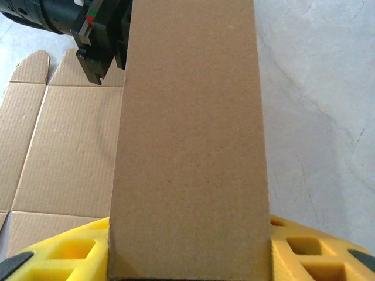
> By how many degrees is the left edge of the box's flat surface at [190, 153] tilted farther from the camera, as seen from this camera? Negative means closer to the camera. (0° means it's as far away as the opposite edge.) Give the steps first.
Normal (right, down, forward): x=0.02, y=-0.27, z=-0.96
Result: -2
